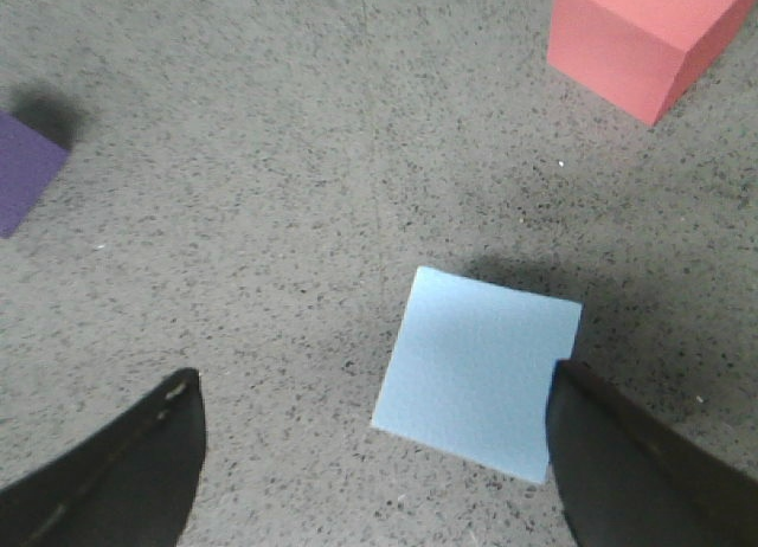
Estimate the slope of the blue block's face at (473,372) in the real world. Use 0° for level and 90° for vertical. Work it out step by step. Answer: Normal (right, down, forward): (-0.19, -0.26, -0.95)
Up: (-0.20, -0.25, -0.95)
Result: 1°
